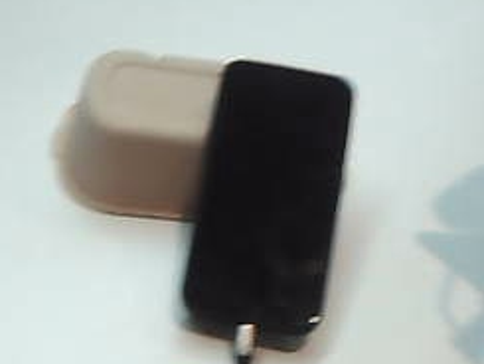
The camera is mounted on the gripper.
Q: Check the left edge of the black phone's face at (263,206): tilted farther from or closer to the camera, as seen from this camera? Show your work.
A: Normal (right, down, forward): [0.17, -0.44, -0.88]
Result: closer to the camera
